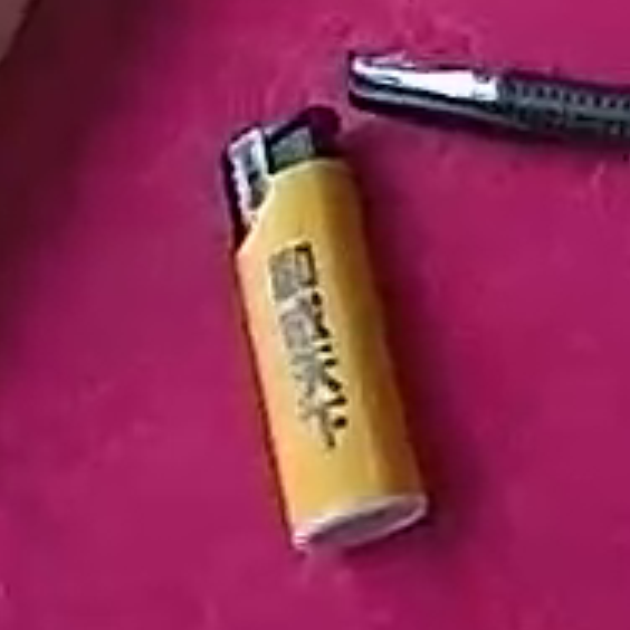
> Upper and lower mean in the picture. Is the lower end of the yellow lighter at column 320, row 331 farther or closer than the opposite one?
Closer.
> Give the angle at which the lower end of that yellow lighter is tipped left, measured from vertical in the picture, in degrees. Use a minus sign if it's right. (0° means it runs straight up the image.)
-12
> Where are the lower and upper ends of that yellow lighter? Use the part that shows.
column 367, row 546 and column 276, row 115
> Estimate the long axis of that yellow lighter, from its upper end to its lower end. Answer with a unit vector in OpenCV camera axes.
(0.16, 0.86, -0.48)
